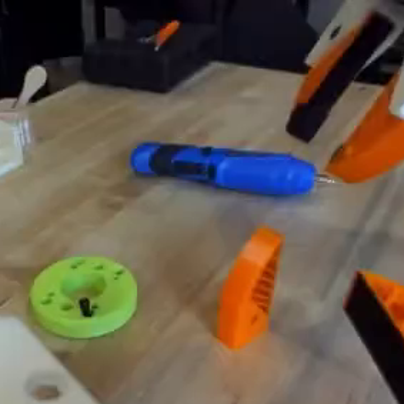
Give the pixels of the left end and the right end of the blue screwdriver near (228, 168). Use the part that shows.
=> (131, 153) and (334, 184)
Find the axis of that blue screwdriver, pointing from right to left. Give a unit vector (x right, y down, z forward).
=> x=-0.95, y=-0.18, z=0.25
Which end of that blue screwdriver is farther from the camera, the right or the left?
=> the left end
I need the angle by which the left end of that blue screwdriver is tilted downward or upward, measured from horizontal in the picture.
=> 9° upward
